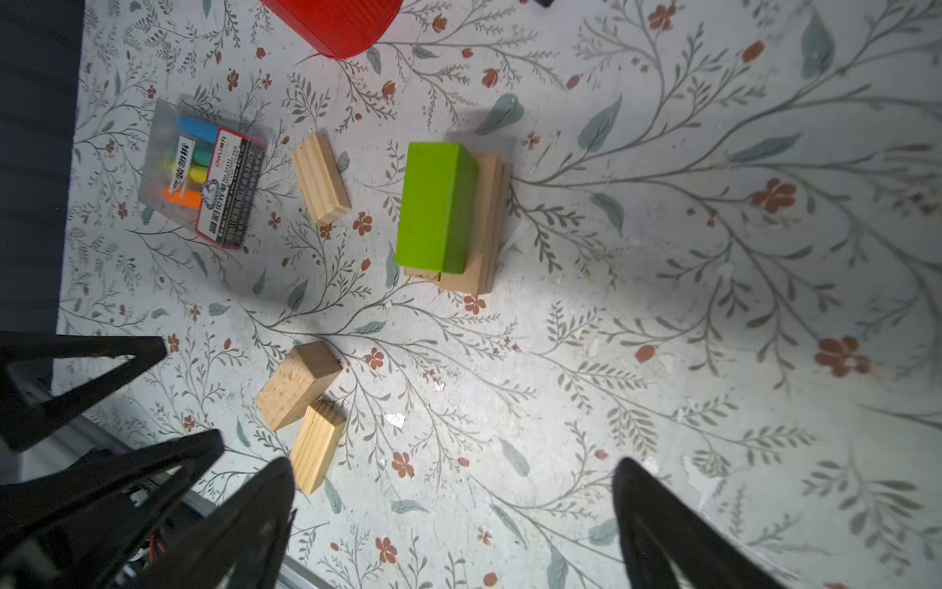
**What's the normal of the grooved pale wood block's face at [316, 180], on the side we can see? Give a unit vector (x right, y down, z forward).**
x=-0.31, y=0.02, z=-0.95

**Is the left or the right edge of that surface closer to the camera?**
Right

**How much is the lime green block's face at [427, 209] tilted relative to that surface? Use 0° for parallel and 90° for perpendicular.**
1 degree

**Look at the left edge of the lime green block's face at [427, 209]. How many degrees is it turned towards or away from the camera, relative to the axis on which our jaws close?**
22 degrees away

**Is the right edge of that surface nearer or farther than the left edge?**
Nearer

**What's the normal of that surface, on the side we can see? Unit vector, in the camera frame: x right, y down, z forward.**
x=-0.32, y=0.02, z=-0.95

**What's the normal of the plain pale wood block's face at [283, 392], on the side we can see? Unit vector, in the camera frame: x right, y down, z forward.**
x=-0.32, y=0.03, z=-0.95

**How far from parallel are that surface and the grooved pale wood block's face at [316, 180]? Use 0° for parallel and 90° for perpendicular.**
1 degree

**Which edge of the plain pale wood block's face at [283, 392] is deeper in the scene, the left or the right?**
Left

